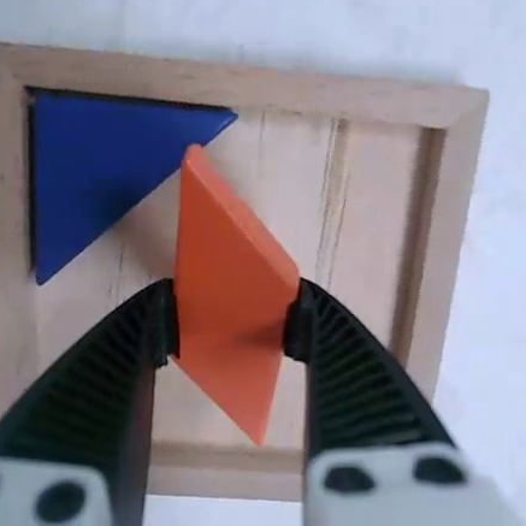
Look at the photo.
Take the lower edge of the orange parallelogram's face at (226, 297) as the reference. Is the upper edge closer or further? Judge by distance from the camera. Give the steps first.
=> Normal (right, down, forward): [-0.09, 0.51, -0.86]
Result: closer
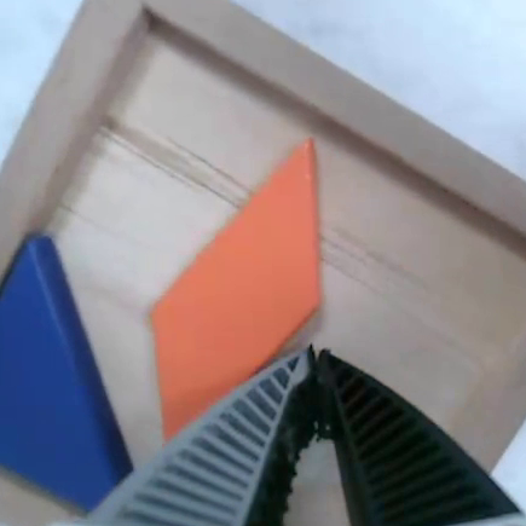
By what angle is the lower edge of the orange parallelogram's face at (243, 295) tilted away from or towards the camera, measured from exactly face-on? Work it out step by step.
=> Normal (right, down, forward): [-0.18, 0.13, -0.98]
Result: 11° away
